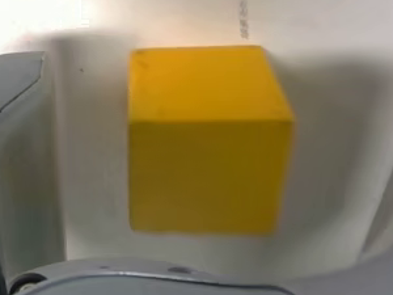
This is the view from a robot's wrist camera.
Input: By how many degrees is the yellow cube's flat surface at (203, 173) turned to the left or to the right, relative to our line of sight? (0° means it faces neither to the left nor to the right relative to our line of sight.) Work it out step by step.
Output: Normal (right, down, forward): x=0.10, y=0.54, z=-0.84
Result: 7° right
